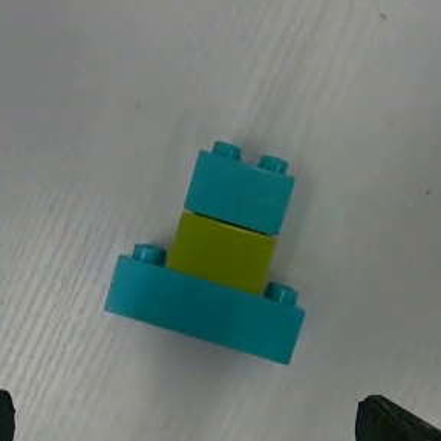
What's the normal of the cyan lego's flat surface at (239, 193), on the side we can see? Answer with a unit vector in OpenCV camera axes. [-0.01, -0.03, -1.00]
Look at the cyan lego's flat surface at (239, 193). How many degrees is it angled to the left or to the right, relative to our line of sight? right by 1 deg
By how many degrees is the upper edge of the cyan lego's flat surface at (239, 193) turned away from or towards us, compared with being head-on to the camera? away by 4 deg
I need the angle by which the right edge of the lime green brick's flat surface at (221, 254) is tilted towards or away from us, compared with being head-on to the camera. 0 deg
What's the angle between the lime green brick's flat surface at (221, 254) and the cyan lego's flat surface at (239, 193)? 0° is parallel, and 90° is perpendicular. 0 deg
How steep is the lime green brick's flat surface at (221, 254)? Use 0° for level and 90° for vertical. 0 deg
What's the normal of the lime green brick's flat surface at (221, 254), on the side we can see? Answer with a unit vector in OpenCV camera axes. [-0.01, -0.03, -1.00]
